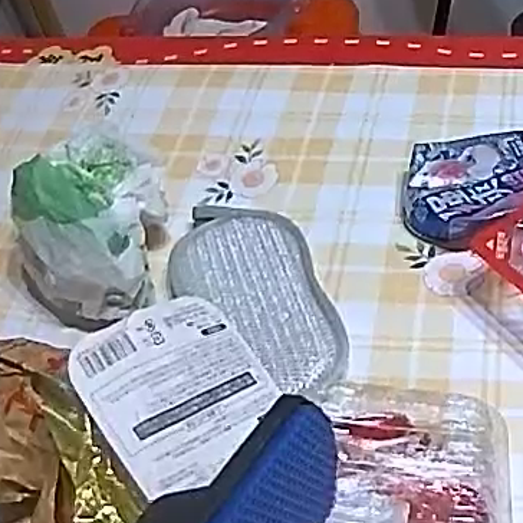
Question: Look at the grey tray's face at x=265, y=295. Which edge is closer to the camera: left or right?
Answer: the right edge

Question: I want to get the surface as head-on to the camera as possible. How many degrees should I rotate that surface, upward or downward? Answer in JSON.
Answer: {"turn": "down", "degrees": 41}

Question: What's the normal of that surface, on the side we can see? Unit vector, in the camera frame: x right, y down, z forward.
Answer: (-0.21, -0.67, -0.71)

